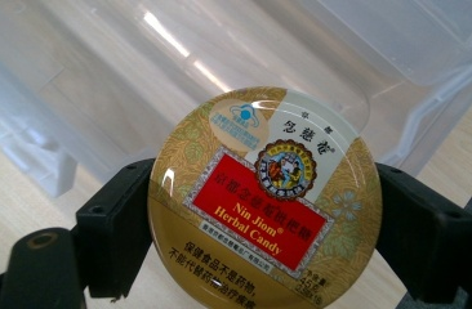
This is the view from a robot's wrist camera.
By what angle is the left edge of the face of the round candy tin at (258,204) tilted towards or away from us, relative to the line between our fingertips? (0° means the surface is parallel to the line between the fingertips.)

2° away

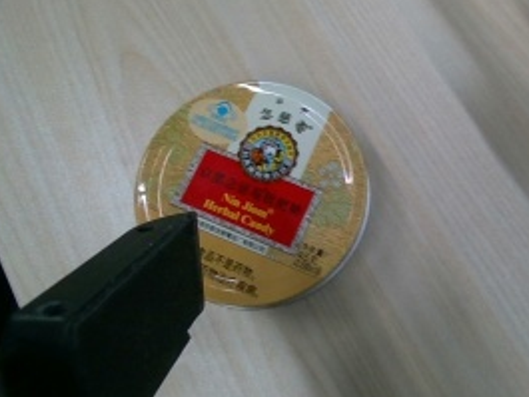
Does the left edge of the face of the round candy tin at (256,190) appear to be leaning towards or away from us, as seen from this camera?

Away

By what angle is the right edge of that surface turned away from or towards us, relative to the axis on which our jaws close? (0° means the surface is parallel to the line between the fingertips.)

1° away

